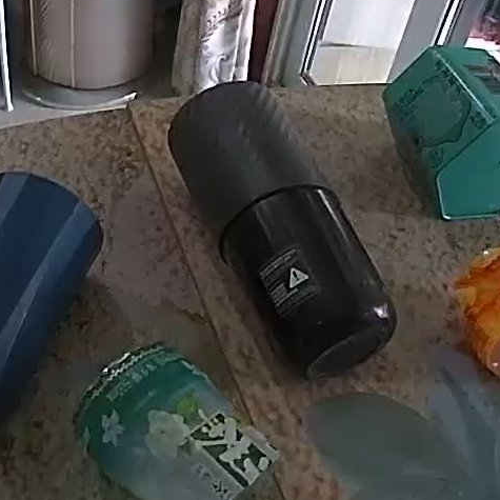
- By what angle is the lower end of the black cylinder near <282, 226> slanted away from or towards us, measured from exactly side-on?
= 31° towards
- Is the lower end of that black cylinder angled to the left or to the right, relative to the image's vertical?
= right
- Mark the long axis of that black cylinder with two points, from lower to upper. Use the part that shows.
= <357, 364> and <204, 91>
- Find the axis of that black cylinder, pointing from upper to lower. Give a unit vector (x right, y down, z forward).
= (0.40, 0.78, -0.49)
